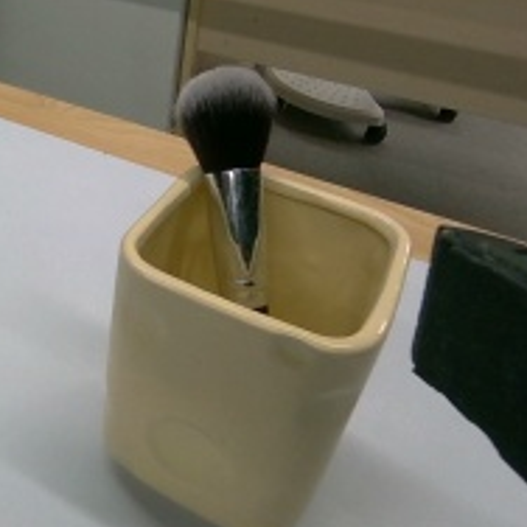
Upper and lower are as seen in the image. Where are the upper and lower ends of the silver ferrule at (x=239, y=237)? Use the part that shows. (x=238, y=169) and (x=240, y=307)
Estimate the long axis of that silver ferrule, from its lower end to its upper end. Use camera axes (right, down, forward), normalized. [0.00, -0.97, -0.23]
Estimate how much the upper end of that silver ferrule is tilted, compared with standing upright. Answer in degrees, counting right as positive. -14
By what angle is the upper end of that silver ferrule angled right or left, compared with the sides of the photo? 1° left
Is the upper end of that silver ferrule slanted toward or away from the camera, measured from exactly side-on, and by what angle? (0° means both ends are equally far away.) 11° toward the camera
